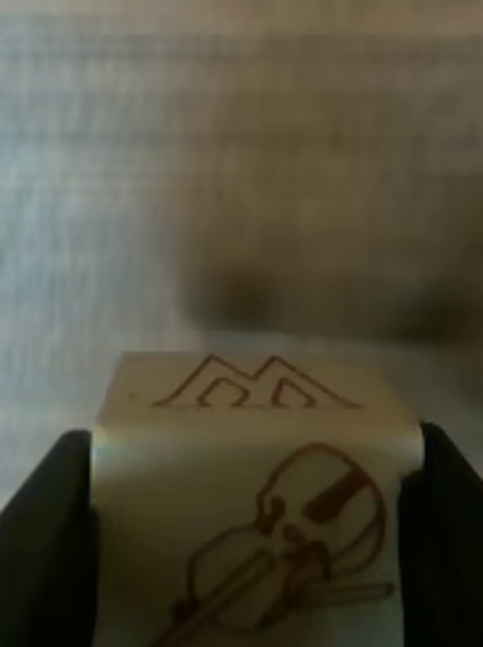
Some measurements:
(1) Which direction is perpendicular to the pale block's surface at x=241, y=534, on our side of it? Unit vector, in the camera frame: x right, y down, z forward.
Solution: (0.03, 0.30, -0.95)
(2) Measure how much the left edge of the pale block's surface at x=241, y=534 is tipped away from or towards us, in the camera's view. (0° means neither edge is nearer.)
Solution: 2 degrees towards us
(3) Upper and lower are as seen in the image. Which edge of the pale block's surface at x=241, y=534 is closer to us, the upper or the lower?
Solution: The upper edge
